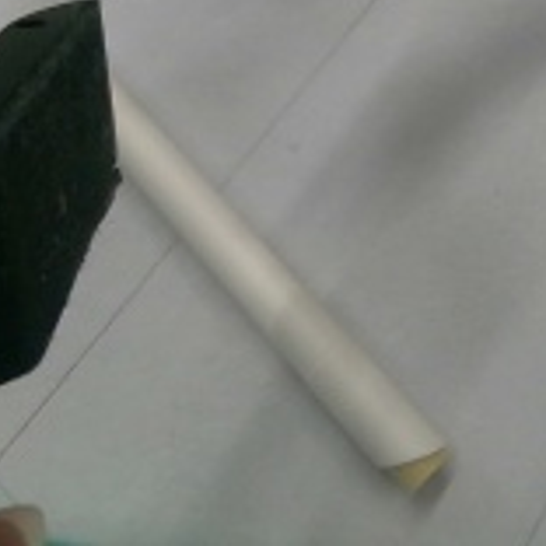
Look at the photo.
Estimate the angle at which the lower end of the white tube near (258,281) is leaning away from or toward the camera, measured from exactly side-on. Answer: Toward by 23 degrees.
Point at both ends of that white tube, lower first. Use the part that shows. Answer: (433,476) and (95,97)
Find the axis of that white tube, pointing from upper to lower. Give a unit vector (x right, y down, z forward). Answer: [0.64, 0.69, -0.35]
